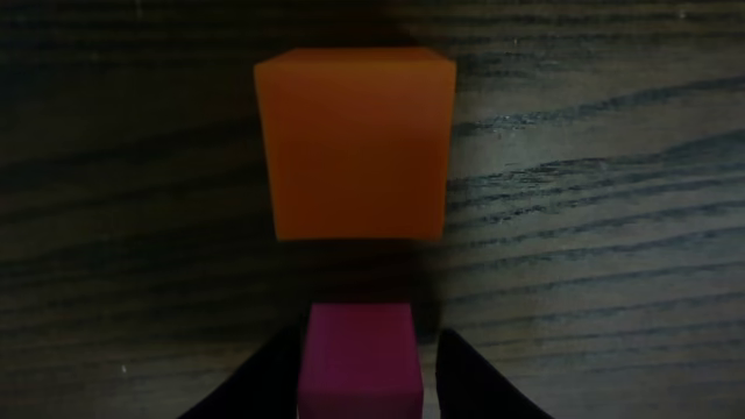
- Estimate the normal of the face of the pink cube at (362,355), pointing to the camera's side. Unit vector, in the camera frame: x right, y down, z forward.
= (0.00, -0.88, -0.47)
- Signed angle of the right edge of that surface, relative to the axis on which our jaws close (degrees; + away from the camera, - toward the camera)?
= 1
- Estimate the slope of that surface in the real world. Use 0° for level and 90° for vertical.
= 88 deg
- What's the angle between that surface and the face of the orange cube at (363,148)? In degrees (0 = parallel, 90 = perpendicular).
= 88 deg
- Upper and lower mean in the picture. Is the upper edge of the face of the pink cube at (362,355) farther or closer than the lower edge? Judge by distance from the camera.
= farther
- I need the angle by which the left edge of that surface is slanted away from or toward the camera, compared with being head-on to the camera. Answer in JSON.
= {"direction": "away", "degrees": 1}
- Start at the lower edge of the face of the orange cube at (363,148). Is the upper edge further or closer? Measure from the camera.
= closer
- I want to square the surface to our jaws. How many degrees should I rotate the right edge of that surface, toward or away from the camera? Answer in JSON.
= {"turn": "toward", "degrees": 4}
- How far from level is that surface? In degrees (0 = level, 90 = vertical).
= 0 deg
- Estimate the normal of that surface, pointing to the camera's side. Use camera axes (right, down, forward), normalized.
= (0.02, 0.43, -0.90)
